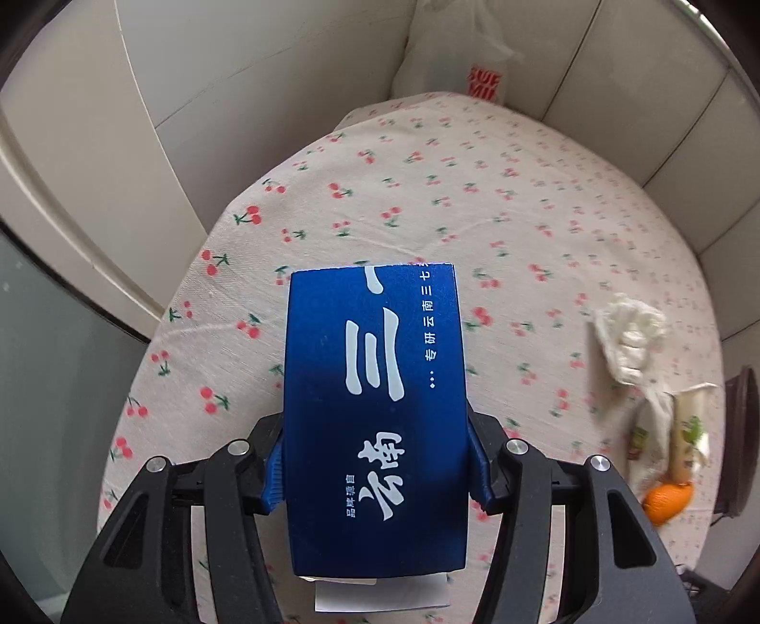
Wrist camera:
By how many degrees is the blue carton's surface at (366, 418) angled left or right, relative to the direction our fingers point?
right by 1°
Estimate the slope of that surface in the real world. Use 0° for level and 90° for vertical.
7°
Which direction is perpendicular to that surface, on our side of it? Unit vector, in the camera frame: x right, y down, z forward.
(0.03, -0.30, -0.95)
